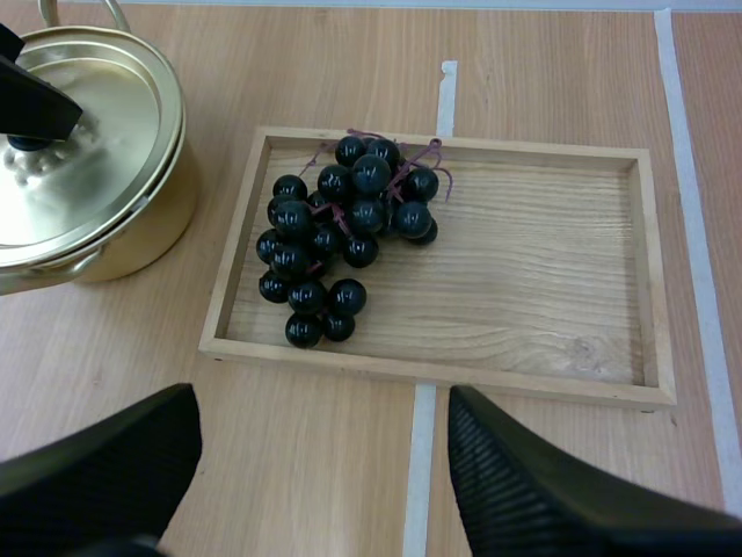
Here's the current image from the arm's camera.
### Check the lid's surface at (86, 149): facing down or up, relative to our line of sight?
up

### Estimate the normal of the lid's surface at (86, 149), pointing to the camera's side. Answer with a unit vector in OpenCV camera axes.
(-0.04, -0.38, -0.92)

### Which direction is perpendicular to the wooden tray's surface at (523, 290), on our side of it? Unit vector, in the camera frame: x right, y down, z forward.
(-0.08, -0.35, -0.93)

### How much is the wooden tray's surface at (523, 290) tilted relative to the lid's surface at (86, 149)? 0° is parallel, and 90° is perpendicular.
3°

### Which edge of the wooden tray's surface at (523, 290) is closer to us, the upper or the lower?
lower

